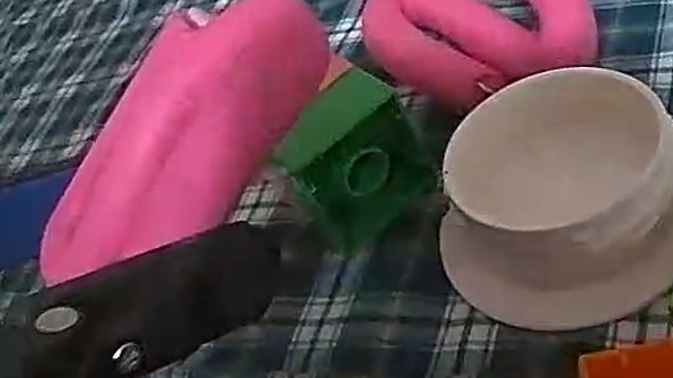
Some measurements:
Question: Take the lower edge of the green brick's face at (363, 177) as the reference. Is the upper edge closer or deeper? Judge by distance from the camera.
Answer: closer

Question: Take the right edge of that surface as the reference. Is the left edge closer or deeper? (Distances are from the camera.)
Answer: closer

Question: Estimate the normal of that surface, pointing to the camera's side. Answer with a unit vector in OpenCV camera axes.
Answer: x=0.45, y=0.37, z=-0.82

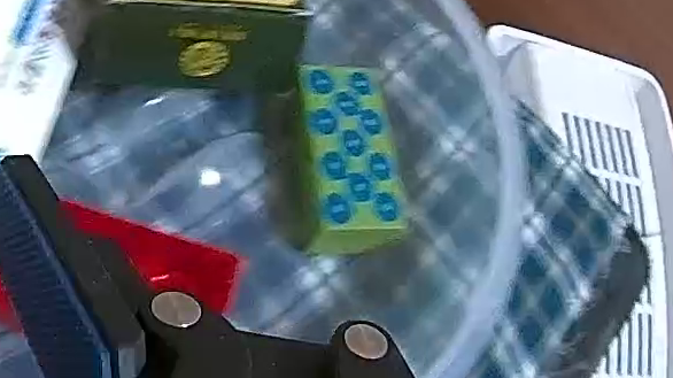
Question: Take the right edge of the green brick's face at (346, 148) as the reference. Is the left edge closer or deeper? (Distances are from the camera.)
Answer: closer

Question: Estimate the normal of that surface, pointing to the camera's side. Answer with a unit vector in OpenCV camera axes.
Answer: x=0.37, y=-0.52, z=-0.77

